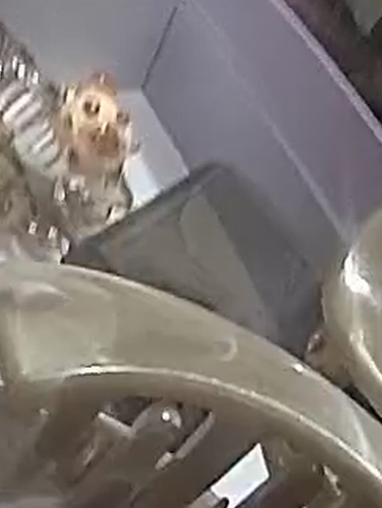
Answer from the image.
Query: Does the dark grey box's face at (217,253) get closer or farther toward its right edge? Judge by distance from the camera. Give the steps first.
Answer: Normal (right, down, forward): (0.43, -0.51, -0.74)
Result: farther
